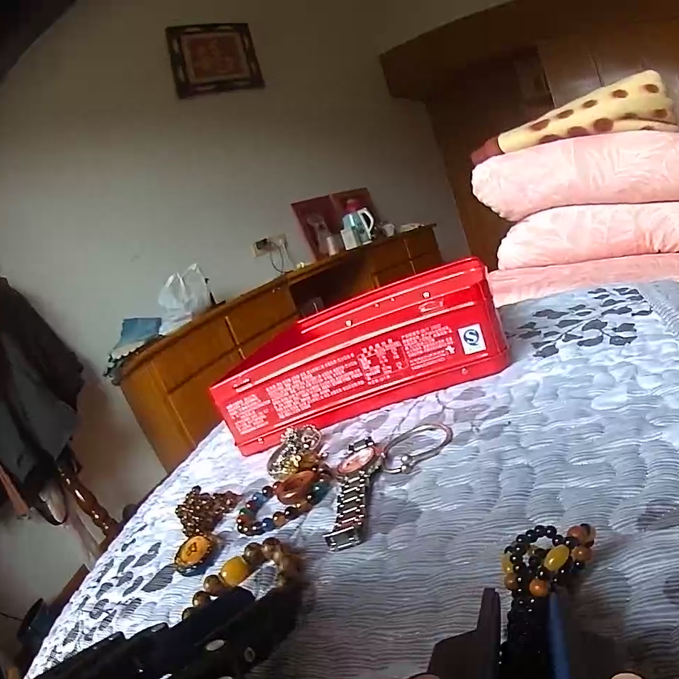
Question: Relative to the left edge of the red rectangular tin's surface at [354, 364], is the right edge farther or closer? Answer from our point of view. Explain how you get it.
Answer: Normal (right, down, forward): (-0.26, 0.24, -0.93)
Result: closer

